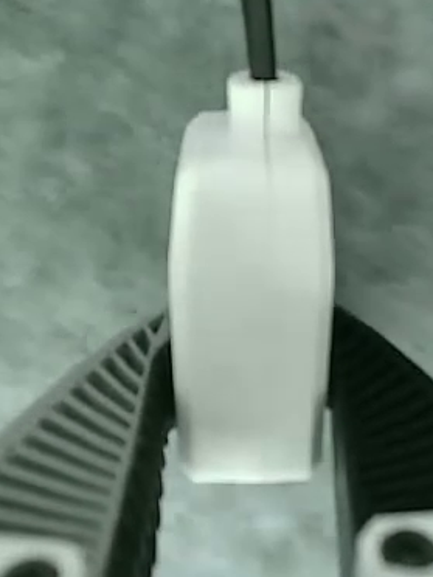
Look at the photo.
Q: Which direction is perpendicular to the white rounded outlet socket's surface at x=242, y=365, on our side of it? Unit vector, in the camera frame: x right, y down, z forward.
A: x=-0.10, y=0.48, z=-0.87
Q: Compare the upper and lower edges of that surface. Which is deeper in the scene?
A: the lower edge
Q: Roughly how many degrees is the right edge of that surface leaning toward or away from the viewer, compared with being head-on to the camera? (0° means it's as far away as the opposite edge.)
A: toward the viewer by 5°
